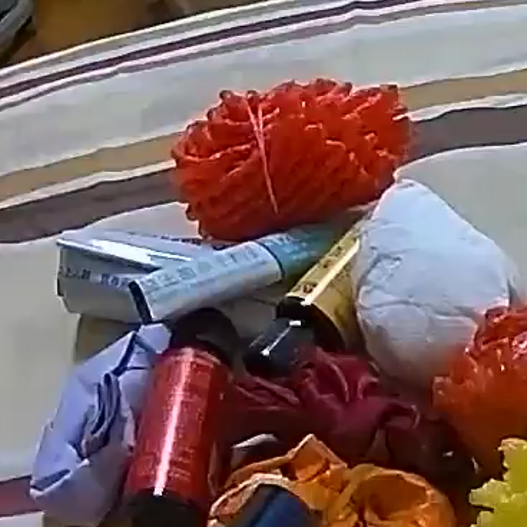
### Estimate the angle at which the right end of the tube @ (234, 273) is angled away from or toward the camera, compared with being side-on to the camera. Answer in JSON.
{"direction": "away", "degrees": 28}

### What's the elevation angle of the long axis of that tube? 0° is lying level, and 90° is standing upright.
19 degrees

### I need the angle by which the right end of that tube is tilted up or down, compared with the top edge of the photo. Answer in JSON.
{"direction": "up", "degrees": 17}

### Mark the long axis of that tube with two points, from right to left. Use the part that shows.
(344, 239) and (126, 307)

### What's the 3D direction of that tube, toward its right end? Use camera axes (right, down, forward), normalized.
[0.83, -0.25, 0.50]

